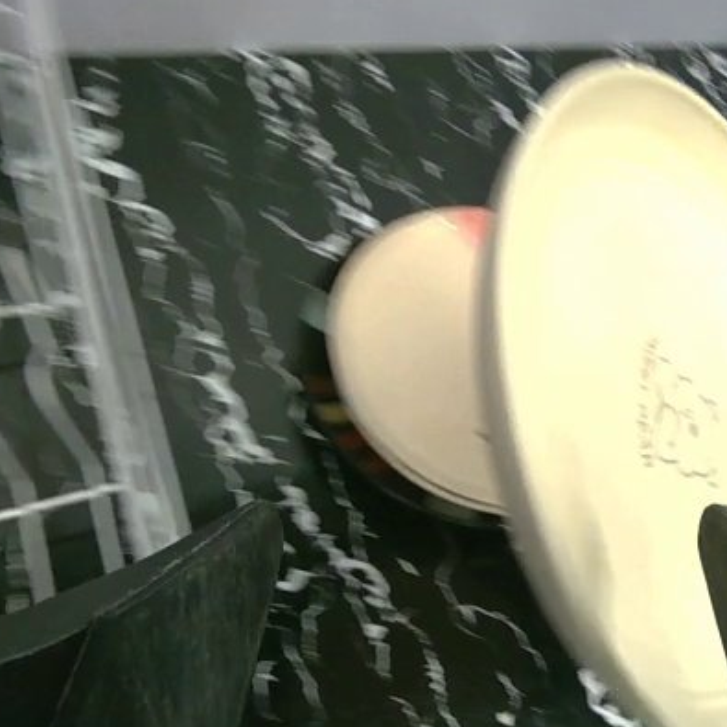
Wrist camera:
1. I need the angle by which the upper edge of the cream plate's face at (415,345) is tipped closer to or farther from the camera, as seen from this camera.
Farther from the camera by 30 degrees
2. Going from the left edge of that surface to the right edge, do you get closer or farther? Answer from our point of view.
Farther
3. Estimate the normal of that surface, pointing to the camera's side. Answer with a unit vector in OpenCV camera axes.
[0.14, -0.46, -0.88]
